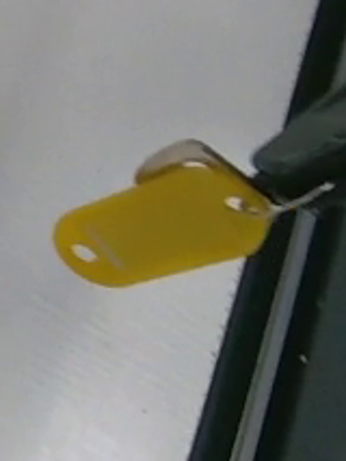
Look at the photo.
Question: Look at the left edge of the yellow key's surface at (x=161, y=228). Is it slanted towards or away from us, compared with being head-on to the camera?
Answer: away

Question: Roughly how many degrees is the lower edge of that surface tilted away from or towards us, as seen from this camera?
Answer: 36 degrees away

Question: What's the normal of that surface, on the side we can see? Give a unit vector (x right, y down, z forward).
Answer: [-0.34, 0.56, -0.76]

